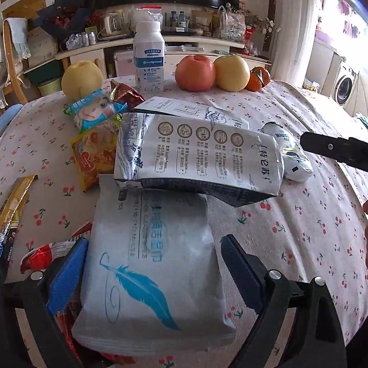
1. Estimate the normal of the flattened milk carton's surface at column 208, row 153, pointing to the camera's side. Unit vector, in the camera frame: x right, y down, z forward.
[0.15, -0.24, -0.96]
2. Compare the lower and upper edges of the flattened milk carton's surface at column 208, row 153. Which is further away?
Upper.
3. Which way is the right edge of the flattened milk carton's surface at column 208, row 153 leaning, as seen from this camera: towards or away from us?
Away.
